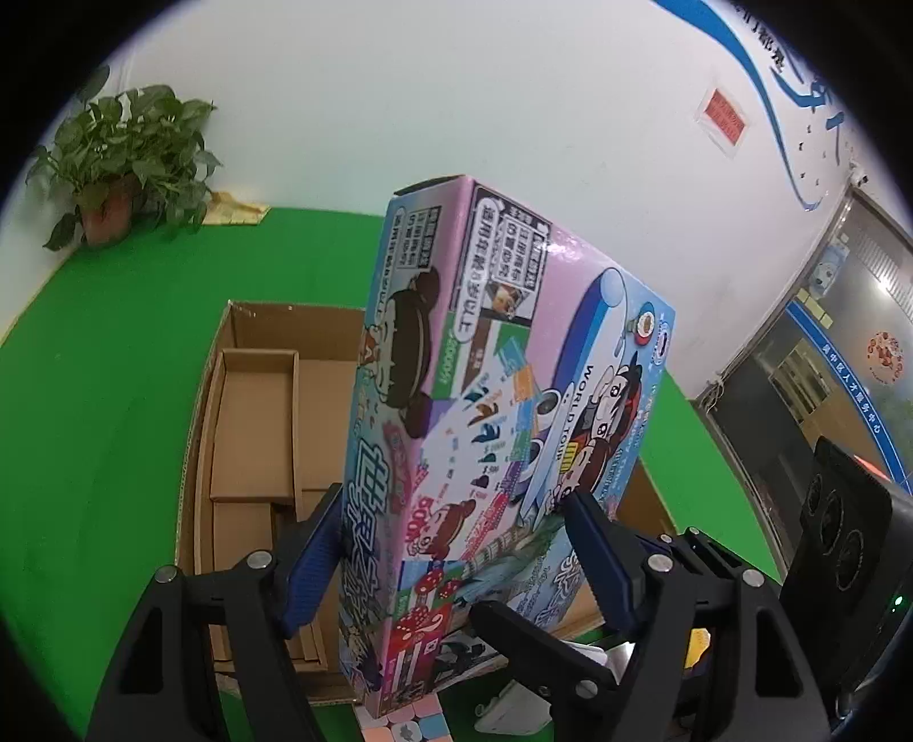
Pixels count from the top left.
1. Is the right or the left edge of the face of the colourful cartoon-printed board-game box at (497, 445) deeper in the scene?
right
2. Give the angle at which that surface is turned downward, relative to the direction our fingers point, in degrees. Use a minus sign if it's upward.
5
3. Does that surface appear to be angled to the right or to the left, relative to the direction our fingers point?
right
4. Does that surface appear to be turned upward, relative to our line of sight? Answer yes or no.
no
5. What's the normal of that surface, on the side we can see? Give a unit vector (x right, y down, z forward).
(0.56, 0.25, -0.79)
